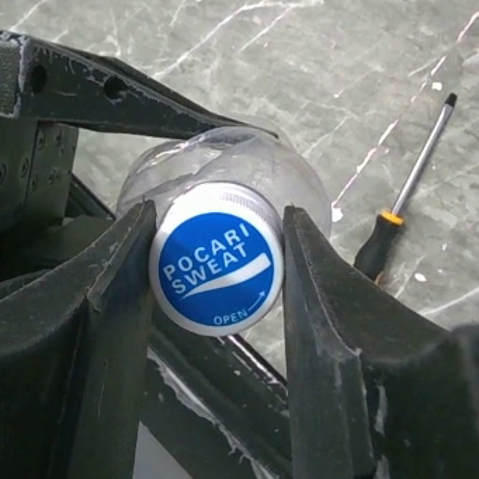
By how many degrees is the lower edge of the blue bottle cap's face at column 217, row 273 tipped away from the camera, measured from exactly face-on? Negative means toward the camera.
19
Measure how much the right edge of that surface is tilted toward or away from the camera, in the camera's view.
5° toward
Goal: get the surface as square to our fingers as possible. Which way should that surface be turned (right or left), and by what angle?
turn it 3° right
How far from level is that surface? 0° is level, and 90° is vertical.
23°
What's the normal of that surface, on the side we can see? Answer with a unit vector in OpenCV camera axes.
x=-0.05, y=0.27, z=-0.96
